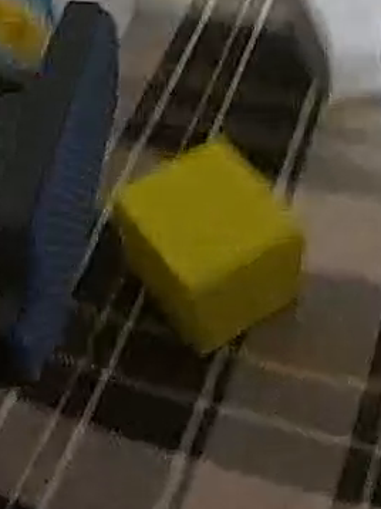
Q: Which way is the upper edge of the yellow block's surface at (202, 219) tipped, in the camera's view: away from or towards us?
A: away from us
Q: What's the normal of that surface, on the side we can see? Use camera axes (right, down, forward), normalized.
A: [-0.02, -0.51, -0.86]
